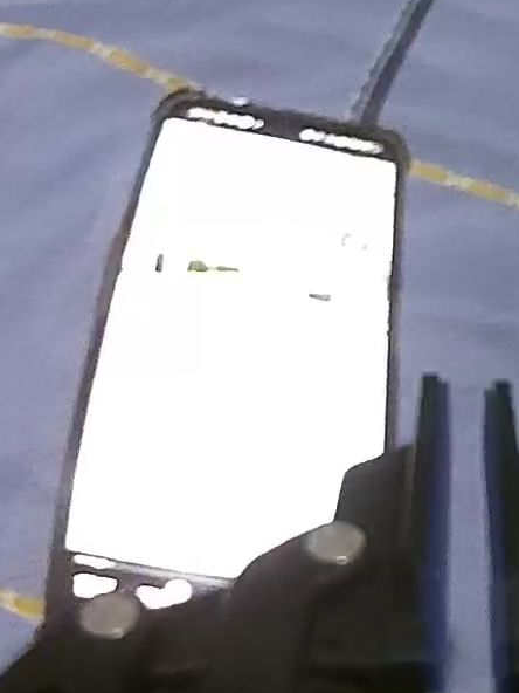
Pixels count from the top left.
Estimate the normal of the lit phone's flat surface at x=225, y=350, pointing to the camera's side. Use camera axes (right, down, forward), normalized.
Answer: (0.10, -0.43, -0.90)
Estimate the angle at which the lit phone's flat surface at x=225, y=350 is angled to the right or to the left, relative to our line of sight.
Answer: 4 degrees right
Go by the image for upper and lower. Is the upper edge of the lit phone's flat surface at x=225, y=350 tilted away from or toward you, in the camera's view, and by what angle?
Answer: 25 degrees away
